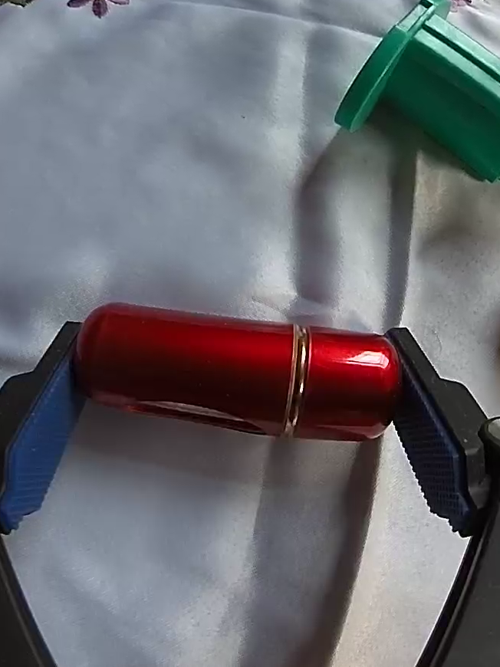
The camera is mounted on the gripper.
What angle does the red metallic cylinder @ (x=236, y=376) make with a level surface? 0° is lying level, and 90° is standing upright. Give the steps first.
Ends: left (x=77, y=342); right (x=398, y=396)
Axis, right to left (right, down, forward): (-0.99, -0.16, 0.01)
Up: (0.06, -0.22, -0.97)
Result: 2°

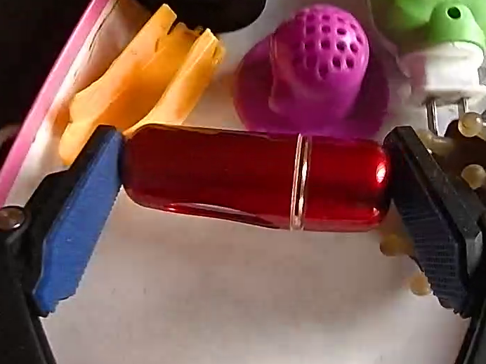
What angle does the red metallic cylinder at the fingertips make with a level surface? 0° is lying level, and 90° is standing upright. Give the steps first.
Ends: right (x=389, y=190); left (x=121, y=158)
Axis, left to right (right, down, forward): (0.97, 0.13, -0.21)
Up: (-0.07, -0.18, -0.98)
Result: 6°

